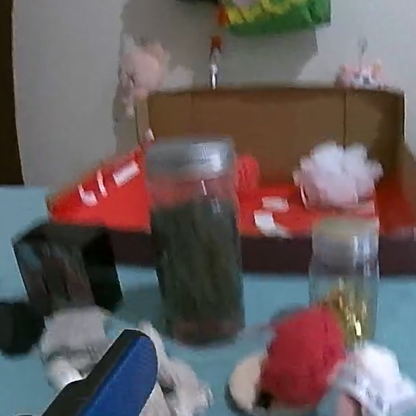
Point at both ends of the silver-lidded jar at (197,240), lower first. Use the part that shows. (206,343) and (193,136)
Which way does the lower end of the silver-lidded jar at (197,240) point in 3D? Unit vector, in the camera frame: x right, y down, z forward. [0.04, 0.96, 0.29]
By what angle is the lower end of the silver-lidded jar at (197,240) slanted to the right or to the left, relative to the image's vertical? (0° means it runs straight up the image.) 4° right
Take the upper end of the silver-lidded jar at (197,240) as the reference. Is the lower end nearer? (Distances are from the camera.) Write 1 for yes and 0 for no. 0
